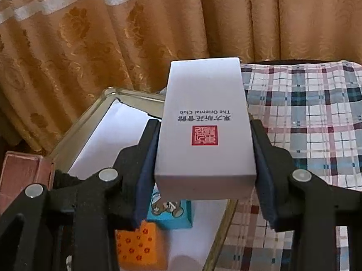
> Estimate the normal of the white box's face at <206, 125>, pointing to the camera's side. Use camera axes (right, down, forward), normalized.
(-0.10, -0.57, -0.81)
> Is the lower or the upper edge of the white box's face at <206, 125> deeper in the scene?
The upper edge.
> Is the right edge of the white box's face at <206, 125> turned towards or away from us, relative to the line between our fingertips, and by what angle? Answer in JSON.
{"direction": "towards", "degrees": 3}
